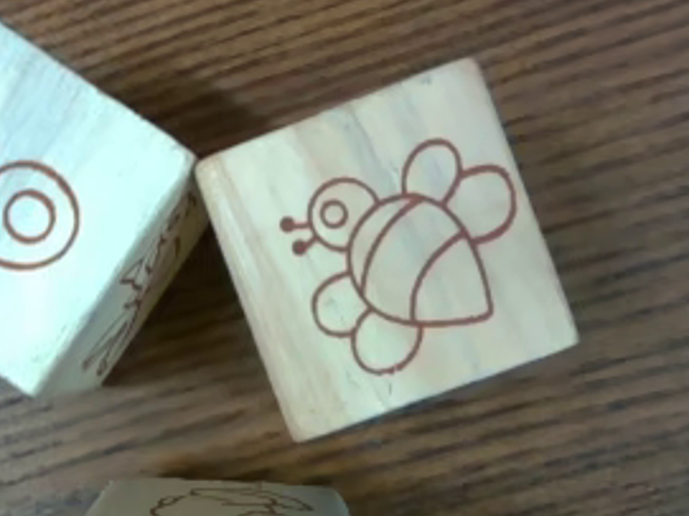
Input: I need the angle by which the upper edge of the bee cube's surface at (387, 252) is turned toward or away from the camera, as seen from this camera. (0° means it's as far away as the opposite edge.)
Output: away by 6 degrees
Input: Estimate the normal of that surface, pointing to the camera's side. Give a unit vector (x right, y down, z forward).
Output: x=0.06, y=-0.10, z=-0.99
